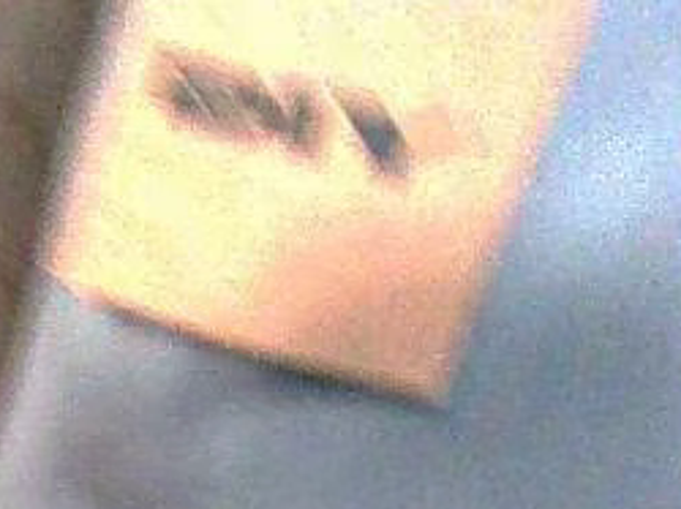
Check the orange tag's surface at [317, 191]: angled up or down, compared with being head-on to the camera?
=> up
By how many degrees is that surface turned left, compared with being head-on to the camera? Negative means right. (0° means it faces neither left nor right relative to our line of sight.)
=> -2
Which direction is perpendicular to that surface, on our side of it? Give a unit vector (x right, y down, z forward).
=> (0.06, -0.27, -0.96)
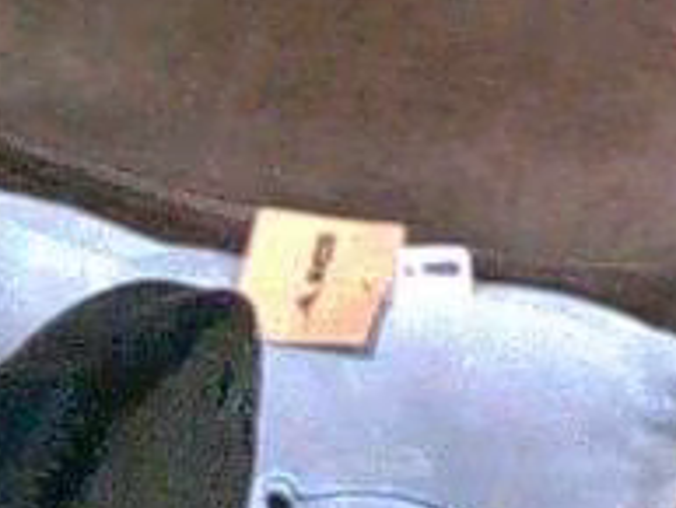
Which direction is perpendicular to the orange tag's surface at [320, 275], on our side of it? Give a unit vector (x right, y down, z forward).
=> (-0.27, -0.48, -0.83)
